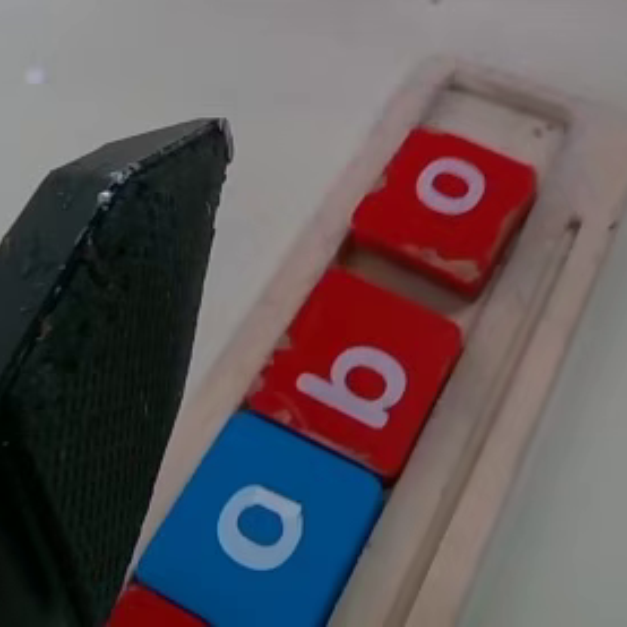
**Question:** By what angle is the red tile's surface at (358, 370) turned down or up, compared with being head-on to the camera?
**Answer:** 23° up

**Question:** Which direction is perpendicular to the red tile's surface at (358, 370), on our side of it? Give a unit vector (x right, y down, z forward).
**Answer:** (-0.08, -0.45, -0.89)

